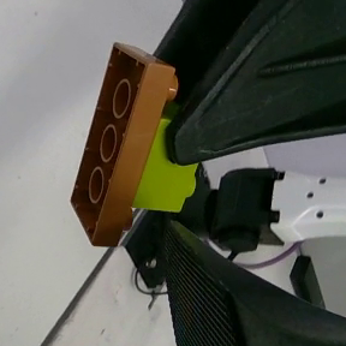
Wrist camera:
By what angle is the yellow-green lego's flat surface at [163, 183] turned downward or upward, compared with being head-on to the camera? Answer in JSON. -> {"direction": "down", "degrees": 30}
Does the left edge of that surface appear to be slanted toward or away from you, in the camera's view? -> Toward
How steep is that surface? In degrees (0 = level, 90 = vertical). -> 43 degrees
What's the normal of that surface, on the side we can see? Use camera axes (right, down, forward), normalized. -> x=0.40, y=0.45, z=-0.80
